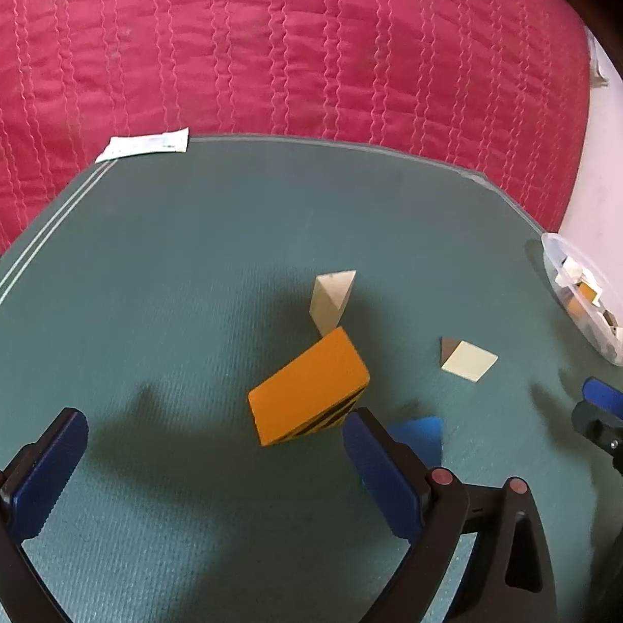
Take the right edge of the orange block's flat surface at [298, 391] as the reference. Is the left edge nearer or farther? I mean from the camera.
Farther.

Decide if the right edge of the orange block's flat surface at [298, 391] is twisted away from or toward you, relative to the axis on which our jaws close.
Toward.

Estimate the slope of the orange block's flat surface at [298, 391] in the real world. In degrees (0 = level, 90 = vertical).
39 degrees.

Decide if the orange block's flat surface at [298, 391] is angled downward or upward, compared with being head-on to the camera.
Up.

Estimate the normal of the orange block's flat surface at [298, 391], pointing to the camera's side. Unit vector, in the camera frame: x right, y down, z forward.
(-0.42, -0.41, -0.81)

